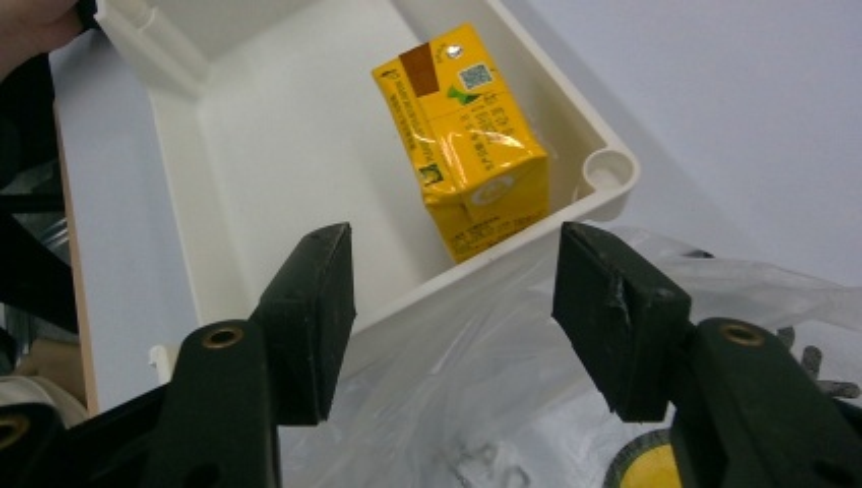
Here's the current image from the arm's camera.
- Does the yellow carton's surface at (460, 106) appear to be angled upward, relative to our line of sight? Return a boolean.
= true
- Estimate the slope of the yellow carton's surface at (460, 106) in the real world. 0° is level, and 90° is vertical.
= 1°
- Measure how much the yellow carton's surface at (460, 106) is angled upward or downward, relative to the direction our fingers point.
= upward by 39°
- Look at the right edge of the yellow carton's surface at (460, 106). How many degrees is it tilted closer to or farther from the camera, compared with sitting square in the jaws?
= closer to the camera by 13°
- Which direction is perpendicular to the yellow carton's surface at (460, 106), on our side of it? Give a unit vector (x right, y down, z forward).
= (-0.21, -0.37, -0.91)
